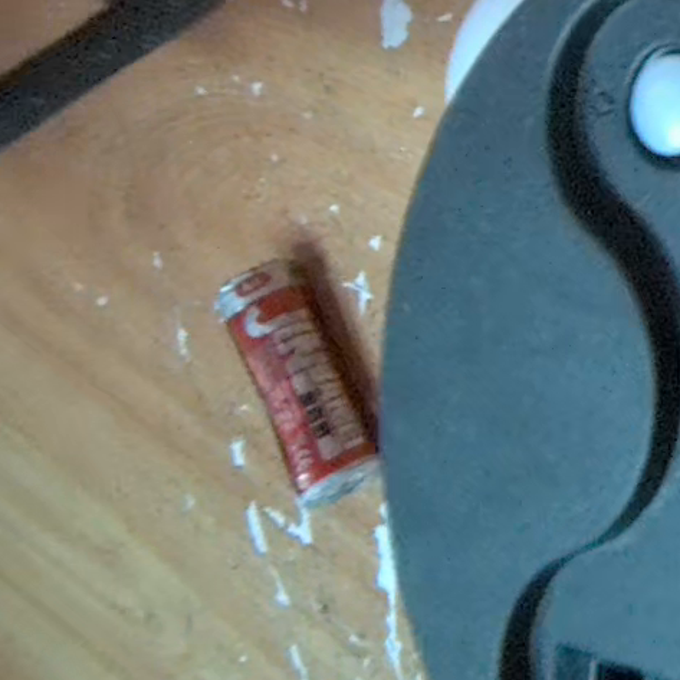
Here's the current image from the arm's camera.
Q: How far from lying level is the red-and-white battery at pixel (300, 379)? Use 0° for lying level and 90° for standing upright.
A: 1°
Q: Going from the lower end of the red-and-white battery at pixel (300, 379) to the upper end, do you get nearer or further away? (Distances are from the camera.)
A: further away
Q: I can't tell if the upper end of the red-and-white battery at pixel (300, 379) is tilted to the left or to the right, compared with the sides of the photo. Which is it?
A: to the left
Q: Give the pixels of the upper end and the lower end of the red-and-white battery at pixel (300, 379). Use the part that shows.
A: (252, 267) and (349, 491)
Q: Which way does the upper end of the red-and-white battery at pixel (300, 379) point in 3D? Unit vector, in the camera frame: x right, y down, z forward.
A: (-0.40, -0.86, 0.32)
